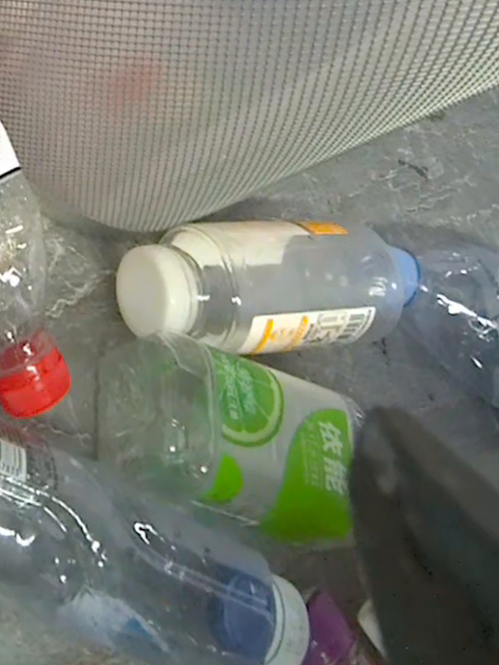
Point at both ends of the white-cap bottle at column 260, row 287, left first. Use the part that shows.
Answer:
column 116, row 295 and column 419, row 279
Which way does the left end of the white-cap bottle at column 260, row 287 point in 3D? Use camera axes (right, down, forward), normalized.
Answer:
x=-0.75, y=0.10, z=-0.65
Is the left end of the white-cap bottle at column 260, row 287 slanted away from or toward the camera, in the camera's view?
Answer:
toward the camera
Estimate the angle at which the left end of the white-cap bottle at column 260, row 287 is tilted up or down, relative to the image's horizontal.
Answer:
3° down
